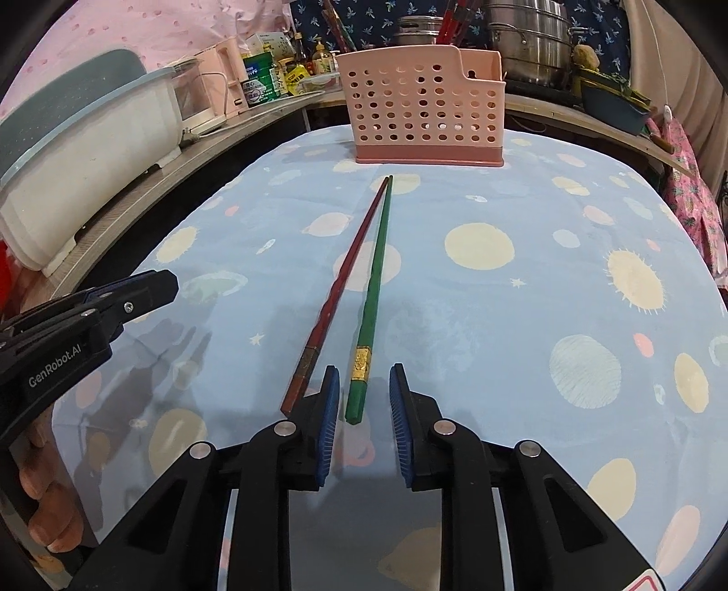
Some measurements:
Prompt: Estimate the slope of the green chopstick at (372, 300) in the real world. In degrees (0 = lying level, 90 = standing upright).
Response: 0 deg

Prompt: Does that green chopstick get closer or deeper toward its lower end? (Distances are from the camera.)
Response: Closer

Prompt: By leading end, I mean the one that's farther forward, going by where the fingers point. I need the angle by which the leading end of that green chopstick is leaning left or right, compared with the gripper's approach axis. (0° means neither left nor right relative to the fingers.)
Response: Right by 9 deg

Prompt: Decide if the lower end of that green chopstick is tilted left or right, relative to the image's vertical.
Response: Left

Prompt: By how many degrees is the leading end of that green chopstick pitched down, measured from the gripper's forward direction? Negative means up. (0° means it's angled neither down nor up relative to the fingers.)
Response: -36

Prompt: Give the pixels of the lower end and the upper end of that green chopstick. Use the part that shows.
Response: (352, 424) and (390, 175)

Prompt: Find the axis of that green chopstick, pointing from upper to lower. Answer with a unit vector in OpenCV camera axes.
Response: [-0.13, 0.75, -0.65]

